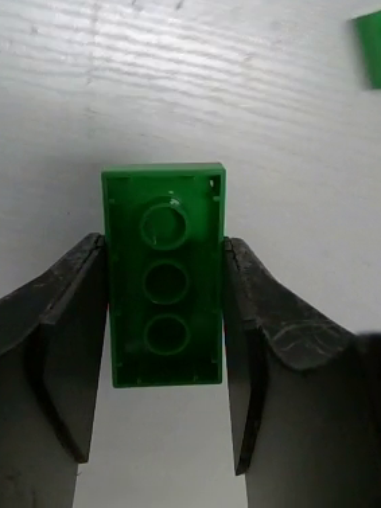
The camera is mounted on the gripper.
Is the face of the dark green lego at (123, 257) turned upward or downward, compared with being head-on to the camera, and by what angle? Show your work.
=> Normal (right, down, forward): [0.09, 0.33, -0.94]
Result: 19° down
